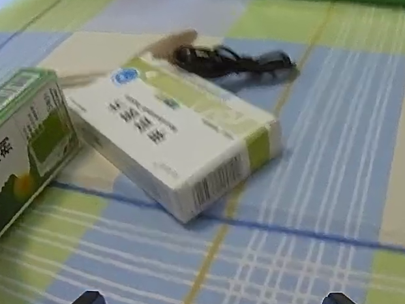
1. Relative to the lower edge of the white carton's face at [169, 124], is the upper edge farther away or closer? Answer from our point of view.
farther away
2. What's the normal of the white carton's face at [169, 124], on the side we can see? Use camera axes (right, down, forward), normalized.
(-0.15, -0.75, -0.65)
